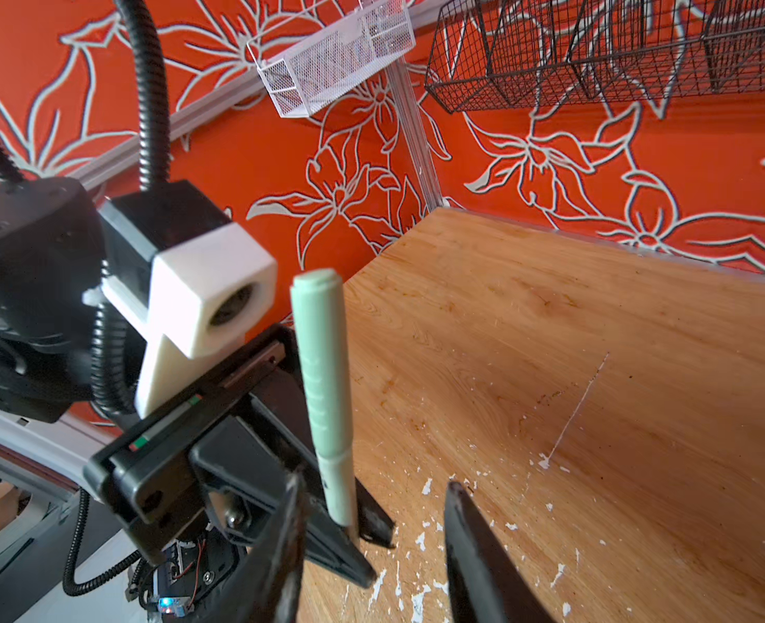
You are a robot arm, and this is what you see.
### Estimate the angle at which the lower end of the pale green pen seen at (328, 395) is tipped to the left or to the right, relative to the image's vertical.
6° to the right.

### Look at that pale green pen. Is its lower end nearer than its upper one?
No.

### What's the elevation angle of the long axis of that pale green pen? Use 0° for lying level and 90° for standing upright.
68°.

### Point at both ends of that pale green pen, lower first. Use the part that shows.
(343, 542) and (315, 269)

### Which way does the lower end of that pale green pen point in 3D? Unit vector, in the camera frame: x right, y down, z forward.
[-0.01, 0.82, 0.57]

